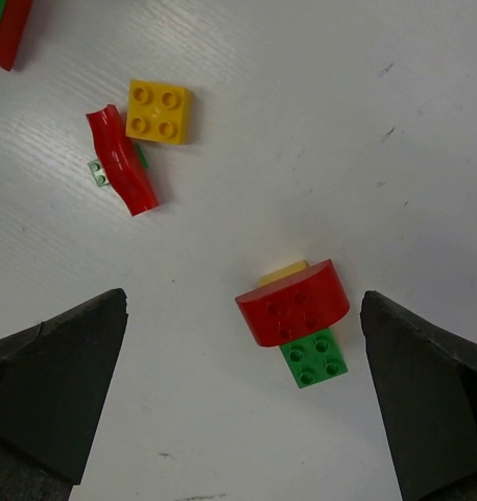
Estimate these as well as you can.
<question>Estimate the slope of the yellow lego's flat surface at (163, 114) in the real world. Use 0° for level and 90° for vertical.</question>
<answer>1 deg</answer>
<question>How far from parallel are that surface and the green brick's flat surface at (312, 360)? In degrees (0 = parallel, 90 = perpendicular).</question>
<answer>2 deg</answer>
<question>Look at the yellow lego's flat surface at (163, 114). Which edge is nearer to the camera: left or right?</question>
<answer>right</answer>
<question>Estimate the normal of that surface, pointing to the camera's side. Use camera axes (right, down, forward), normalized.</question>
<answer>[-0.11, 0.25, -0.96]</answer>
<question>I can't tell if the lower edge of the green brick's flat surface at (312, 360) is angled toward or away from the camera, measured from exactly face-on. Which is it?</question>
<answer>away</answer>
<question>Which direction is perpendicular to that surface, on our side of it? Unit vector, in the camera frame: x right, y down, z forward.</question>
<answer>[-0.10, 0.21, -0.97]</answer>
